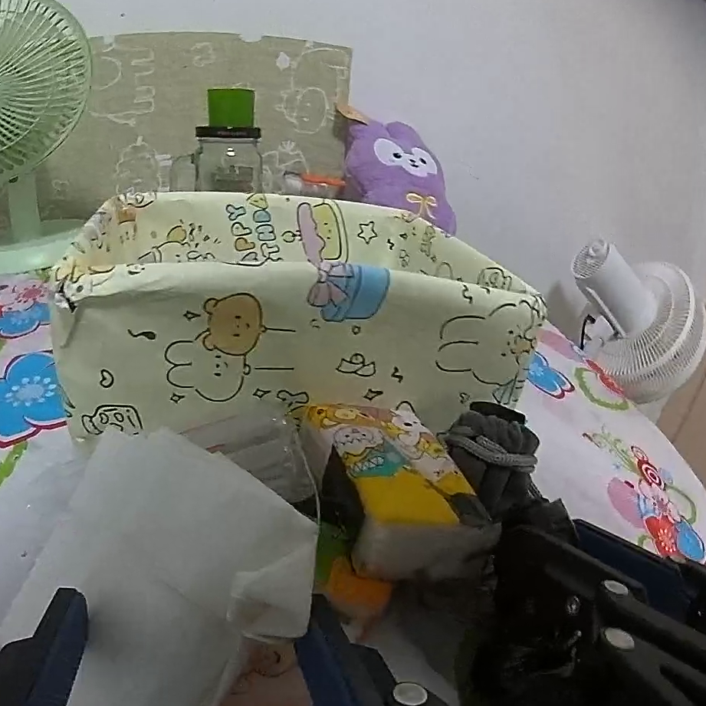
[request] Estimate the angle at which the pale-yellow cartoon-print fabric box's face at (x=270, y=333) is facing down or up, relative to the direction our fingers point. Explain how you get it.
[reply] Normal (right, down, forward): [0.30, 0.51, -0.80]
Fingers: [-0.35, -0.01, 0.94]
Result: 30° down
